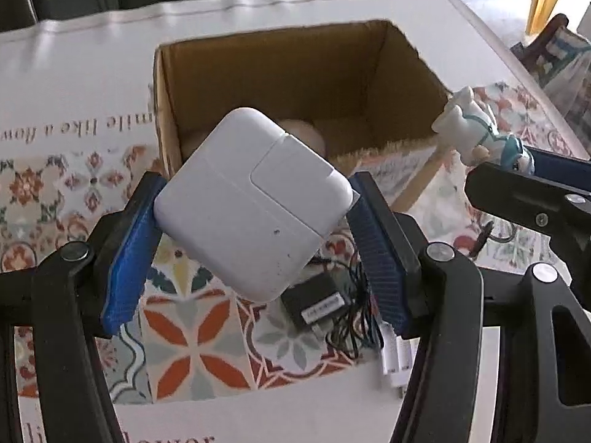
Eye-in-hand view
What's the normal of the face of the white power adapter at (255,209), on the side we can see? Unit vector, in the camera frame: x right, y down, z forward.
(0.10, 0.05, -0.99)
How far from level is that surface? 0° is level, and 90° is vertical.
27°.
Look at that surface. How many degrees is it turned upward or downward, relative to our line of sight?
1° downward.
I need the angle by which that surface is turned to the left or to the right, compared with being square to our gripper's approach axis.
1° to the left.
